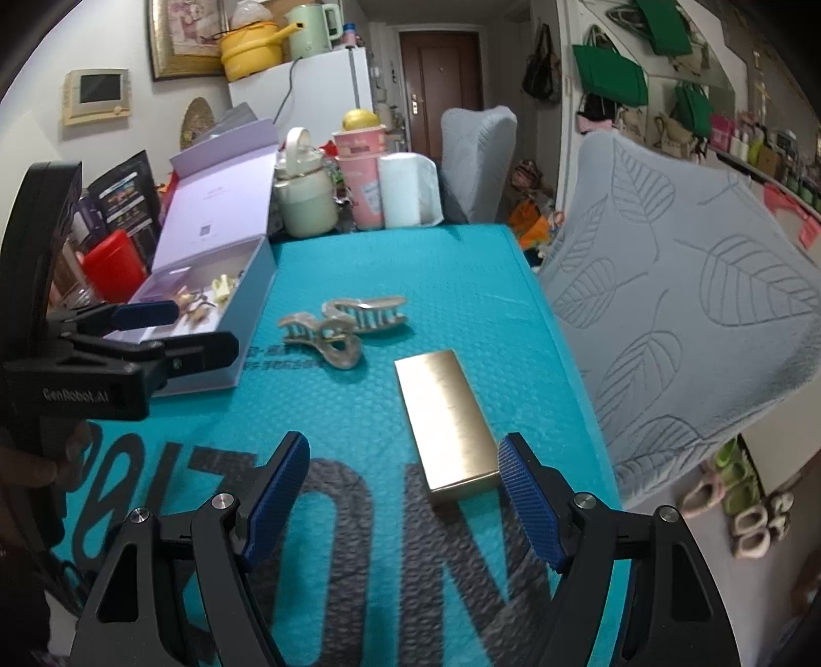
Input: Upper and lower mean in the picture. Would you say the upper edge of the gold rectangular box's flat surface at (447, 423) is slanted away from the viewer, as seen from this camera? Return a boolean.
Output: true
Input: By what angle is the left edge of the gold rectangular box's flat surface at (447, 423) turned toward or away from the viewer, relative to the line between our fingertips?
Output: 5 degrees away from the viewer
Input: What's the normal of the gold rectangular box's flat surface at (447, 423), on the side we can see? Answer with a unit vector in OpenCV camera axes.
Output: [-0.07, -0.74, -0.67]
